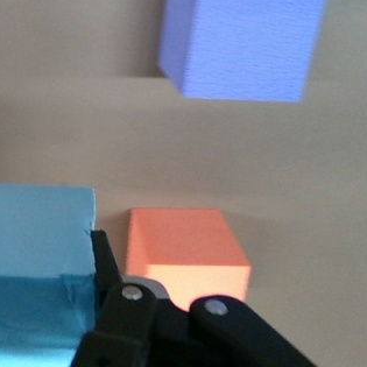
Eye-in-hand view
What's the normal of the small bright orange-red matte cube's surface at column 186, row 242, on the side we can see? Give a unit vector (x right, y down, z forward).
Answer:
(0.11, -0.85, -0.52)
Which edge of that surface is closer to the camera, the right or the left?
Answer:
left
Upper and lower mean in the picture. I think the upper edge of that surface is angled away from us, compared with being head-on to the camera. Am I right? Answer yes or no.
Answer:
yes
